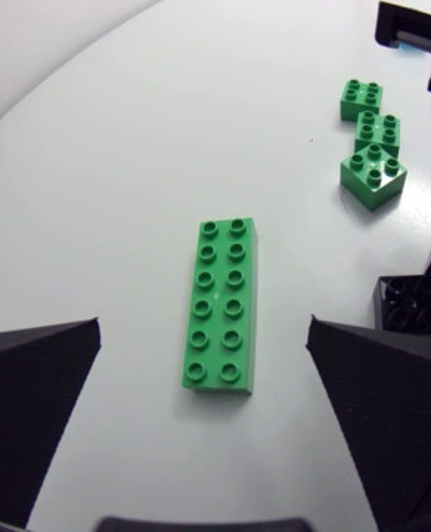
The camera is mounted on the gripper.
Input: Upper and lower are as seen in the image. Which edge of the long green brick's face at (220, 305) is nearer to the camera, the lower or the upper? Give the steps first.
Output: Normal (right, down, forward): [-0.23, -0.48, -0.85]
Result: The lower edge.
